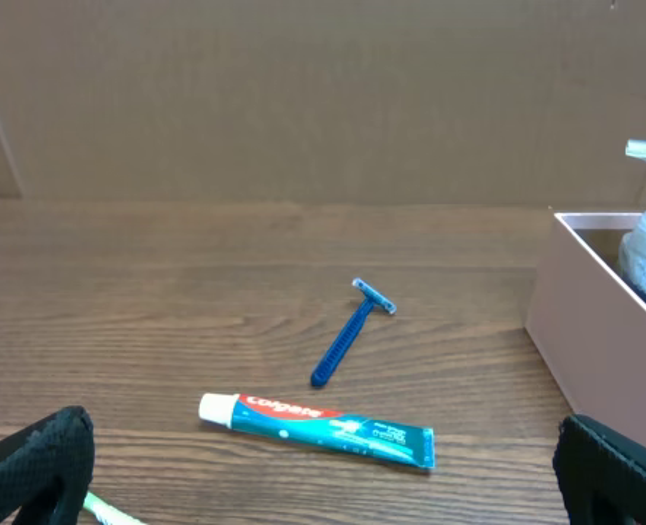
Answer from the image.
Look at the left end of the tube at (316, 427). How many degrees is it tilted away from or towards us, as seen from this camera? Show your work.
Ends: left (200, 404); right (435, 450)
Axis, right to left (right, down, forward): x=-0.98, y=-0.15, z=0.14
Result: 6° away from us
